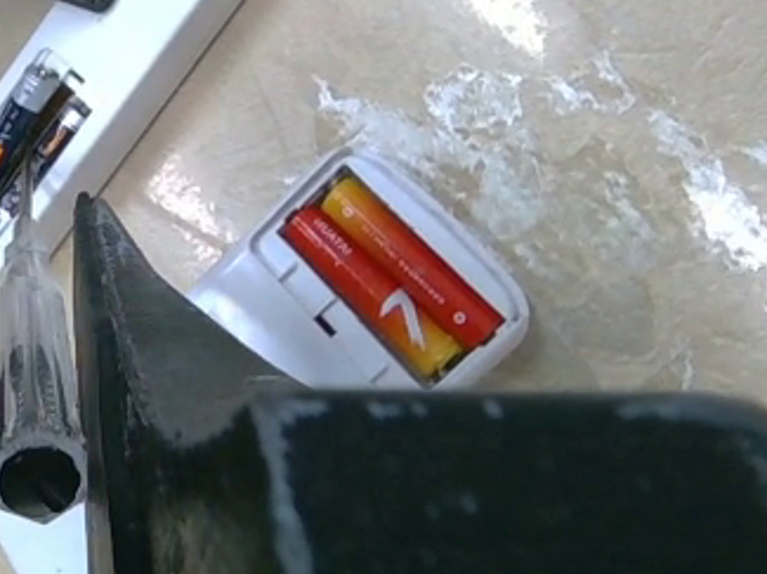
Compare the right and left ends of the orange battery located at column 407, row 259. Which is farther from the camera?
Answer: left
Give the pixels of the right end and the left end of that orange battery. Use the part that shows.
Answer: column 488, row 338 and column 332, row 186
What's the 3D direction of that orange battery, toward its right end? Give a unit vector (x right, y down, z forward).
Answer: (0.68, 0.71, -0.18)
